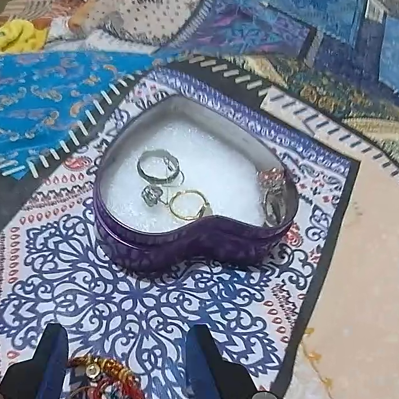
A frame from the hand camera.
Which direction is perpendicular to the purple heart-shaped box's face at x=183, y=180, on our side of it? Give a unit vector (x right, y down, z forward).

(0.22, -0.63, -0.75)

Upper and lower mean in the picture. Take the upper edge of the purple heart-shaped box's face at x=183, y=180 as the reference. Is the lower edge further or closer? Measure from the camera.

closer

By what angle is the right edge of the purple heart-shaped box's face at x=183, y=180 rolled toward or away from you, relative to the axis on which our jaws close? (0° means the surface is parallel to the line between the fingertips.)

2° away from me

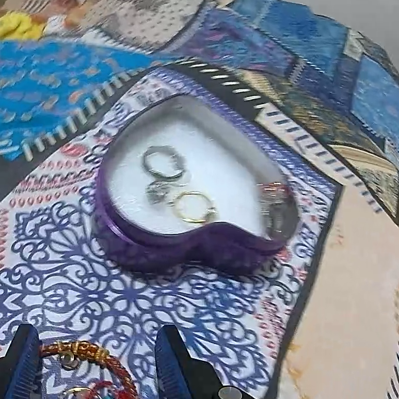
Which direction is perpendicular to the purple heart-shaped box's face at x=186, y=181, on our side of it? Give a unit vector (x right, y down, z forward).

(0.39, -0.59, -0.71)

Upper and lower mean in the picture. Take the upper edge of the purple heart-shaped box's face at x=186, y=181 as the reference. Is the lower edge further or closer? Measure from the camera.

closer

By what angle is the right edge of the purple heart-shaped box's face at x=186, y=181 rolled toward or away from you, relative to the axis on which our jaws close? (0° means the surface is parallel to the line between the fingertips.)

7° away from me

